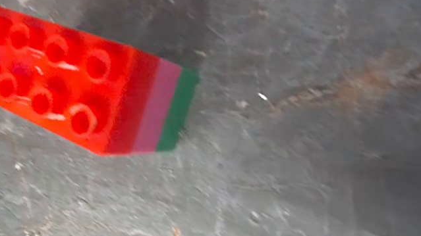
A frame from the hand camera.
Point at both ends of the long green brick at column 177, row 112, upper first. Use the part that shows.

column 191, row 69 and column 163, row 153

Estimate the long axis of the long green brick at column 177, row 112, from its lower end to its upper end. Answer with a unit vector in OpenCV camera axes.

[0.32, -0.94, 0.06]

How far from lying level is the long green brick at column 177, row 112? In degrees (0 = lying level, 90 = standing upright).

6 degrees.

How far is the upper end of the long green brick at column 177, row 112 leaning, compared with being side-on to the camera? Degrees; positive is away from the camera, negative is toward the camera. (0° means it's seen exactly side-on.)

3

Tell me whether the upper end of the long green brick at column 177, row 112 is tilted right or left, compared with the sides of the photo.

Right.

